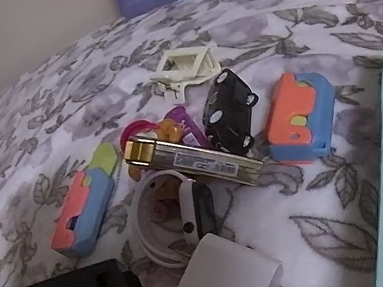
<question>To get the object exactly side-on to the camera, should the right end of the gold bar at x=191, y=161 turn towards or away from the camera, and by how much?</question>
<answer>turn it 3° towards the camera</answer>
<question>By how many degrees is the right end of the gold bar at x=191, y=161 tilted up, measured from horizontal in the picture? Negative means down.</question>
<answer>-11</answer>
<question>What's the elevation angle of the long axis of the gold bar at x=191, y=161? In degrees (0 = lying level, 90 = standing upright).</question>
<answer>37°</answer>
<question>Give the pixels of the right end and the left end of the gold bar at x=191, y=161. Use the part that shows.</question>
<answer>x=259, y=175 and x=123, y=149</answer>
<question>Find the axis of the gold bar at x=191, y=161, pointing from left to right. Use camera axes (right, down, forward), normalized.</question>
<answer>[0.97, 0.22, 0.04]</answer>
